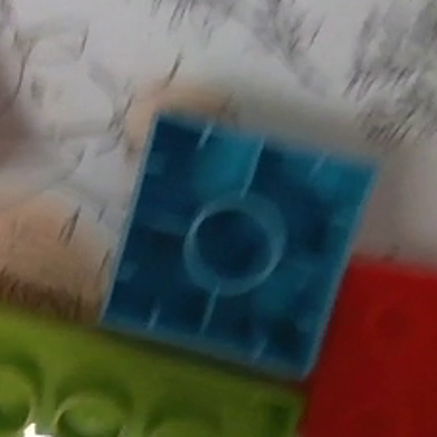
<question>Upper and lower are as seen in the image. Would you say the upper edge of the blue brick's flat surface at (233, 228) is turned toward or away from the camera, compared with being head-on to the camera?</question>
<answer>toward the camera</answer>
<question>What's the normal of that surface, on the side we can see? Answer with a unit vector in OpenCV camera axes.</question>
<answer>x=0.07, y=0.16, z=-0.98</answer>
